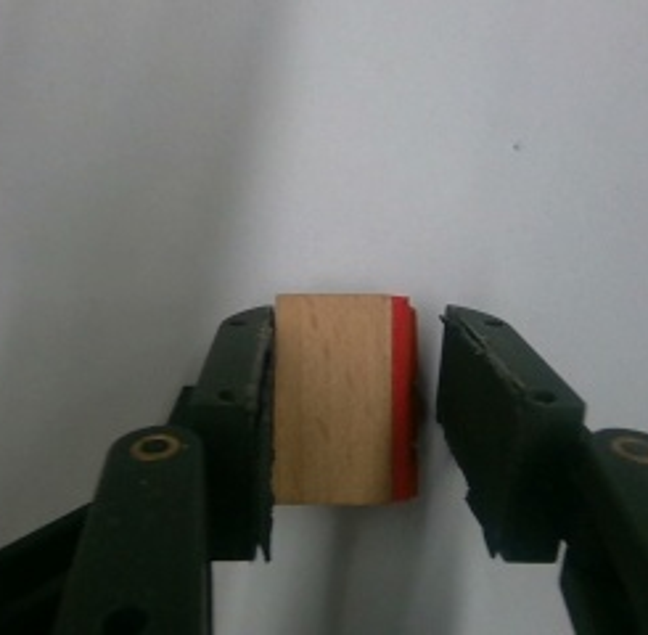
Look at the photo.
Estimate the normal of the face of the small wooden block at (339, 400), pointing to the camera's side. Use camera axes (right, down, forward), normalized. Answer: [-0.02, -0.12, -0.99]
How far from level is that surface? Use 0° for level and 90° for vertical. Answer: 2°
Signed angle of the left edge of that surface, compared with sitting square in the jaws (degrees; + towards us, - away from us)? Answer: -3
